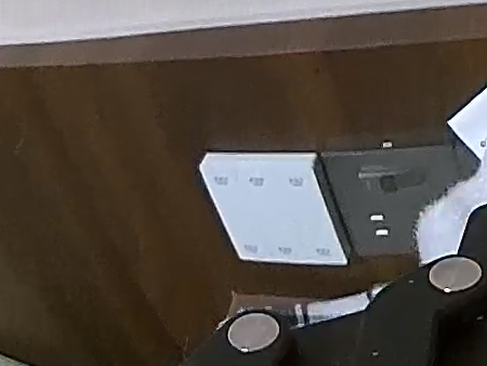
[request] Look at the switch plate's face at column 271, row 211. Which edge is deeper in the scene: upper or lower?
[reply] The lower edge
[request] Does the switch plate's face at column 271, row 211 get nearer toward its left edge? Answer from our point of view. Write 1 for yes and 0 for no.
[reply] 0
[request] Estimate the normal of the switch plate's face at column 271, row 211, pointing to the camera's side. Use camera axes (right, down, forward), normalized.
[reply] (-0.38, 0.62, -0.69)
